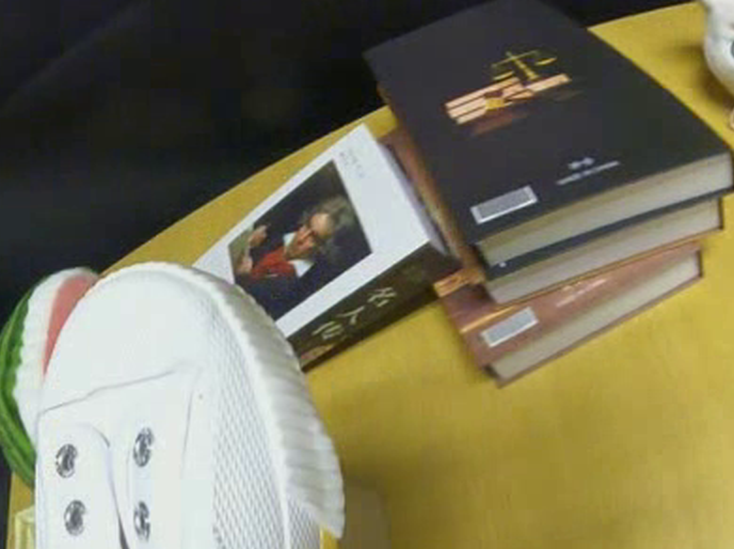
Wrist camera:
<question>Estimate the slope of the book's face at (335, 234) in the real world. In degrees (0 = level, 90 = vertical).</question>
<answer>10°</answer>
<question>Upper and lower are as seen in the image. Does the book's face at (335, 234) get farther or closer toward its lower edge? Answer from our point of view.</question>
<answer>Closer</answer>
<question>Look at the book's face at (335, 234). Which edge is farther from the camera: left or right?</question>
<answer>Left</answer>
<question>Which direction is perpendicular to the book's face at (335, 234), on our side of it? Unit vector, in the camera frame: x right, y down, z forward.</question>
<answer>x=-0.63, y=-0.42, z=-0.65</answer>
